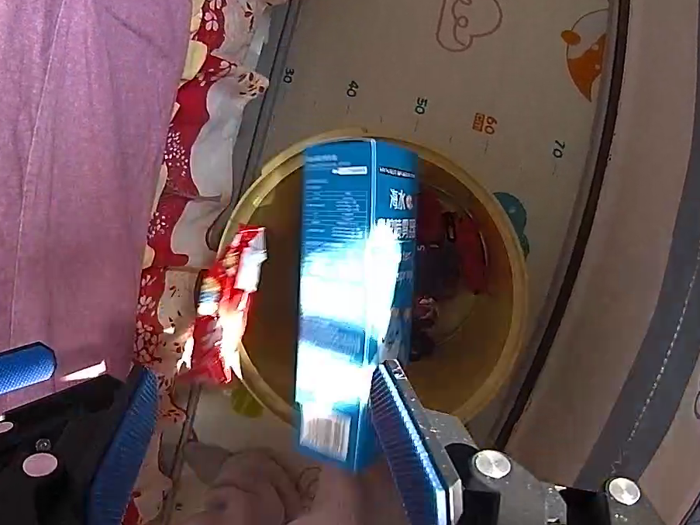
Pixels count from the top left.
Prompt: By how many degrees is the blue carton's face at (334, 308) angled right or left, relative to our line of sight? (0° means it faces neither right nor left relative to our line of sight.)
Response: 30 deg left

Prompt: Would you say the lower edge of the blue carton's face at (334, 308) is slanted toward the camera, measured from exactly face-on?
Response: no

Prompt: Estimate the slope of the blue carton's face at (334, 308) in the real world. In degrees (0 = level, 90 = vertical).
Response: 15 deg

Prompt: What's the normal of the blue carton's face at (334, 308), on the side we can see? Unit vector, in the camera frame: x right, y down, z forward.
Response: x=-0.47, y=0.07, z=-0.88

